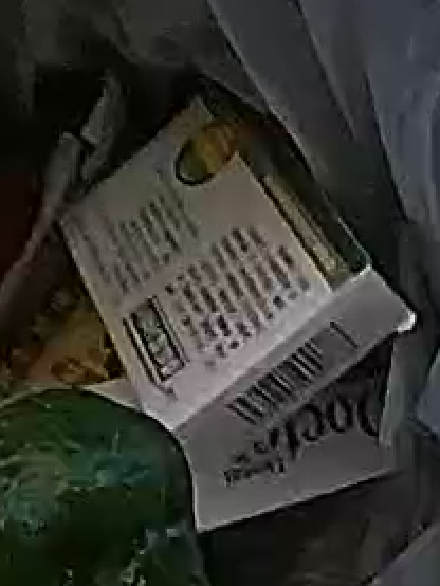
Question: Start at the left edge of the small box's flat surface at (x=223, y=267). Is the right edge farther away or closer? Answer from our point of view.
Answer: closer

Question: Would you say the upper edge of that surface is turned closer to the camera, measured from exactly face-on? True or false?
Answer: false

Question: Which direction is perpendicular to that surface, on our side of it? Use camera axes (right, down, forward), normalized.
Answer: [-0.46, -0.15, -0.87]

